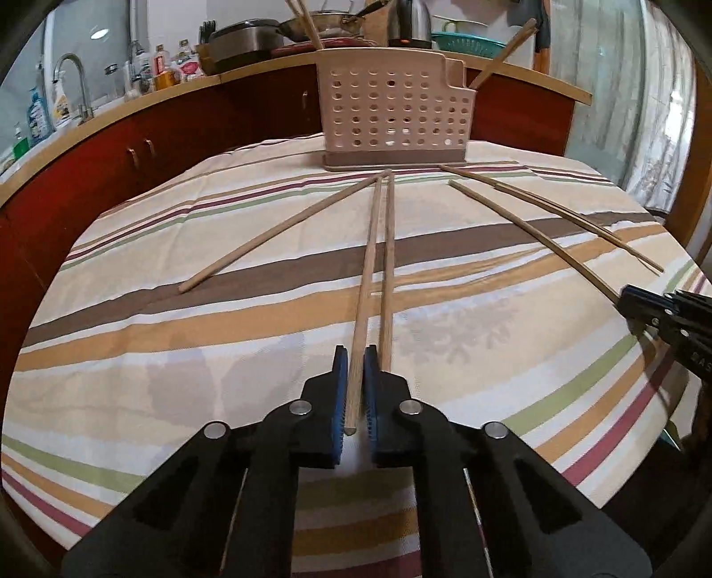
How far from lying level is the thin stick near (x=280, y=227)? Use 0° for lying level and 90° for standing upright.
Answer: 1°
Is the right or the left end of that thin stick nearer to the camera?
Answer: The left end
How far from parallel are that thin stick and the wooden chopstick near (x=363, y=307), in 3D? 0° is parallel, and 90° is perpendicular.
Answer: 34°
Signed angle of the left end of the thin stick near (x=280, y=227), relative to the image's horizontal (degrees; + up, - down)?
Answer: -30
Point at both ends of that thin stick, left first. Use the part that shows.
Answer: (x=179, y=292) and (x=387, y=173)
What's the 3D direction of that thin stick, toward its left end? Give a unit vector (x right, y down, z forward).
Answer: (-0.65, 0.55, -0.53)
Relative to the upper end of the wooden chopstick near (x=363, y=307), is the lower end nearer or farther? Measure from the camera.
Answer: Nearer
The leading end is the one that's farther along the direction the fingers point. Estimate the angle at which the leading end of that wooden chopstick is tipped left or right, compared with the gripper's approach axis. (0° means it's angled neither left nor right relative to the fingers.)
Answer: 7° right
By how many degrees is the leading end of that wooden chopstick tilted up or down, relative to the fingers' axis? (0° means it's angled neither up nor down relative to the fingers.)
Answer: 30° up
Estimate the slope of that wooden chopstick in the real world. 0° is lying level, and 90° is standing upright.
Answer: 1°
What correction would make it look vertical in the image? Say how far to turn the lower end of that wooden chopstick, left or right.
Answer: Turn it 7° right
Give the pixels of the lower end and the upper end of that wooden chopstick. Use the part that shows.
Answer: (x=347, y=435) and (x=378, y=178)
